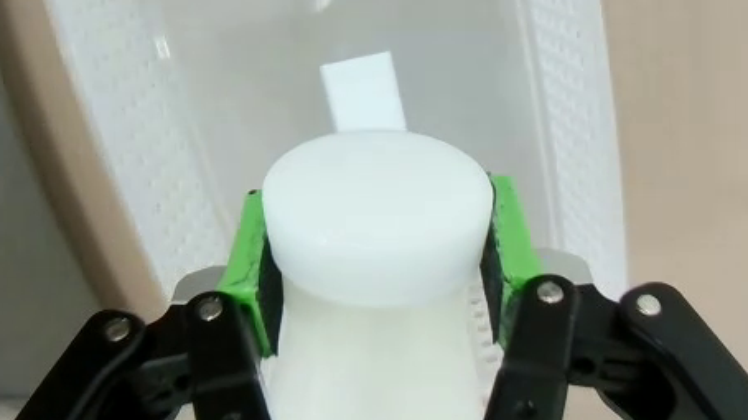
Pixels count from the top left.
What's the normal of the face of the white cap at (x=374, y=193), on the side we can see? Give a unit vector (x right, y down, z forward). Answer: [-0.02, -0.71, -0.71]
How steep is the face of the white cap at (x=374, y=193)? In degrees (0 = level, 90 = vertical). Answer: 73 degrees
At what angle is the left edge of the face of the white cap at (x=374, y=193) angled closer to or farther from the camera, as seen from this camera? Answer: Farther by 2 degrees
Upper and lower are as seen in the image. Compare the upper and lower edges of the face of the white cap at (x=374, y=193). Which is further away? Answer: Upper
